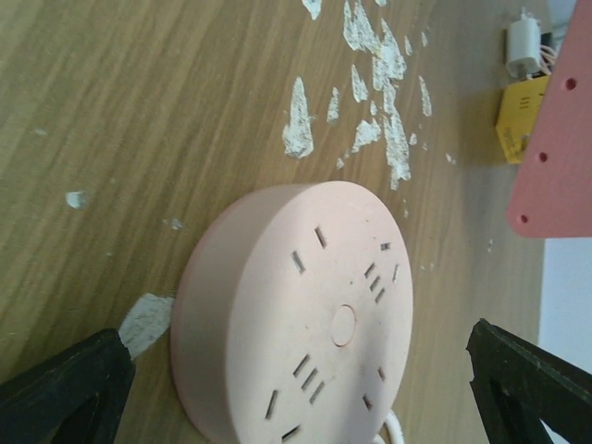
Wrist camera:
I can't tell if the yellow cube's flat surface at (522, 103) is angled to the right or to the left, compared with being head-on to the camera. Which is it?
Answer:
to the left
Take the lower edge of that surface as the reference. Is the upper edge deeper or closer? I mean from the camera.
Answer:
deeper
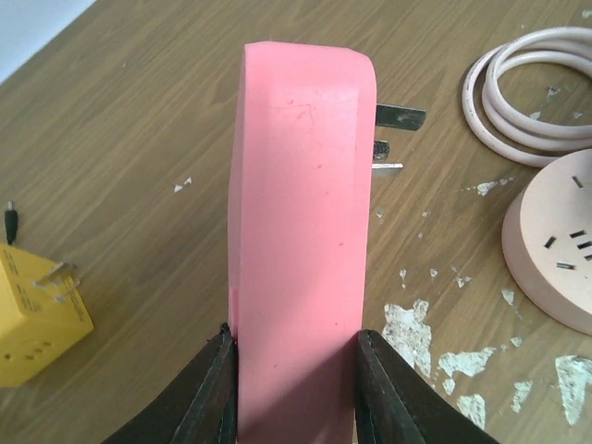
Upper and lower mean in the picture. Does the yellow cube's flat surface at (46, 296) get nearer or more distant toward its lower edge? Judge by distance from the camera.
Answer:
nearer
